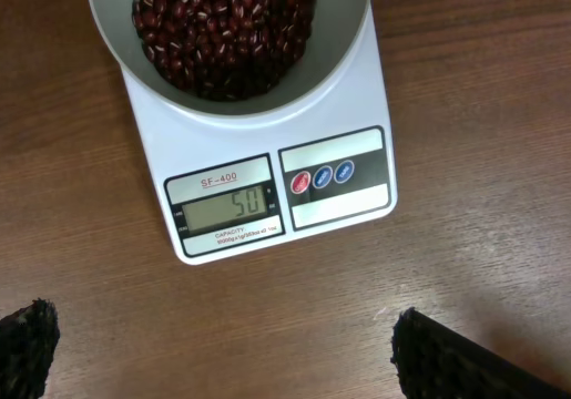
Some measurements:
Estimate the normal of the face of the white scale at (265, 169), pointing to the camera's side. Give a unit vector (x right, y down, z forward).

(0.22, 0.25, -0.94)

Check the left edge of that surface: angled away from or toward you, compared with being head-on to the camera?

toward

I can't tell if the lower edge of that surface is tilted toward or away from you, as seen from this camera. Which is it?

away

